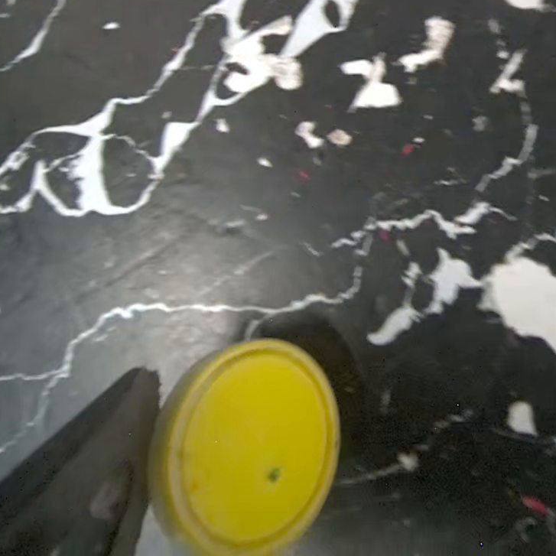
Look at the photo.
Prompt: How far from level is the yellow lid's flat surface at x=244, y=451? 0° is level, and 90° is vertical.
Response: 31 degrees.

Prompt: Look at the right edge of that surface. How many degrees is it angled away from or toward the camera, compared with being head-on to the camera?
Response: 11 degrees away from the camera.

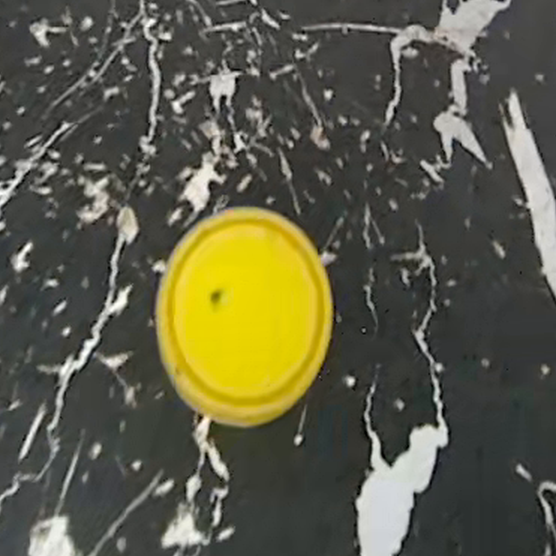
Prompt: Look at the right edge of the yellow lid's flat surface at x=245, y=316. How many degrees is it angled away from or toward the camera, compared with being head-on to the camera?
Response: 2 degrees away from the camera.

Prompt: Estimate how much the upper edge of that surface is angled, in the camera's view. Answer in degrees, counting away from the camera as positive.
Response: 3

